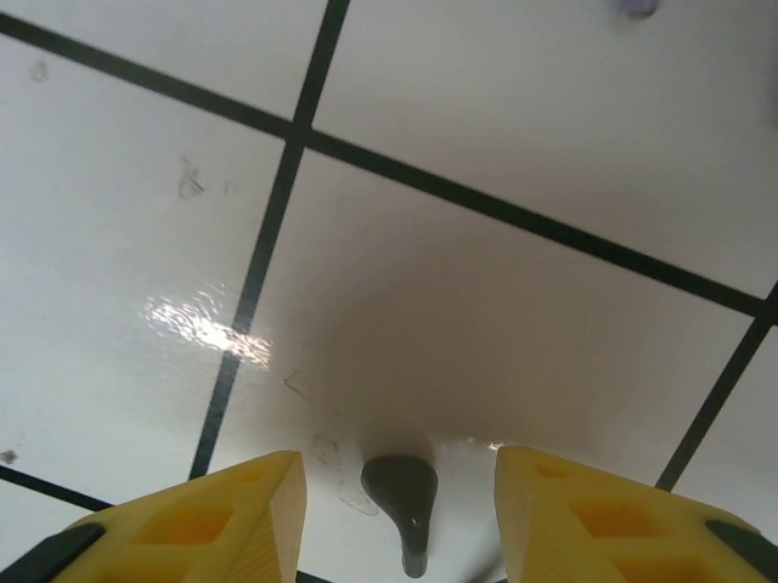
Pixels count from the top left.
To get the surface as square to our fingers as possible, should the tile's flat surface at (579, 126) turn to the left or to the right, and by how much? Turn it 3° to the right.
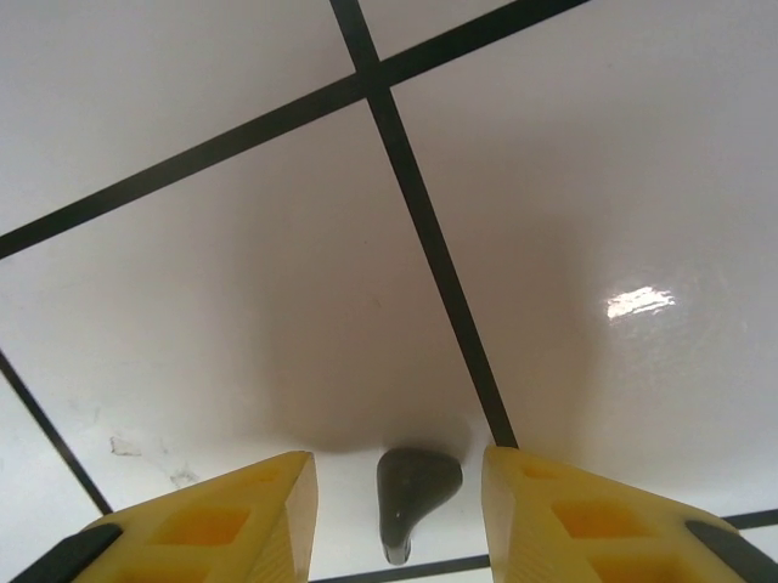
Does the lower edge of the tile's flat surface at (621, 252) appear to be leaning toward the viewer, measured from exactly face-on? No.
